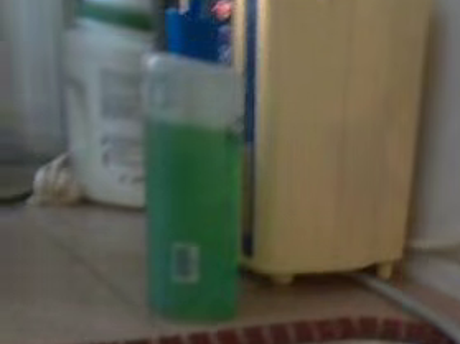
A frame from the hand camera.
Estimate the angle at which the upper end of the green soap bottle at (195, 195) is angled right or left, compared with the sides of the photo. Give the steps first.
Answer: Ends: upper (193, 58); lower (196, 321)
Result: 1 deg left
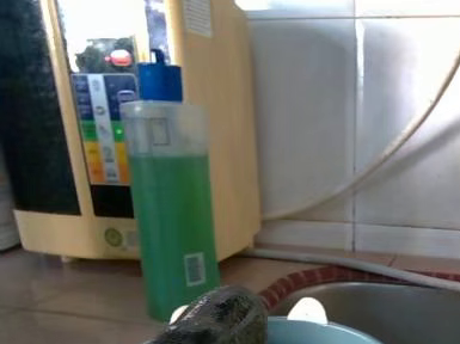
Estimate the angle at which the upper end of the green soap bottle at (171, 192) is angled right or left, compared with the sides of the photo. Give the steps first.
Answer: Ends: upper (154, 54); lower (187, 318)
Result: 7 deg left
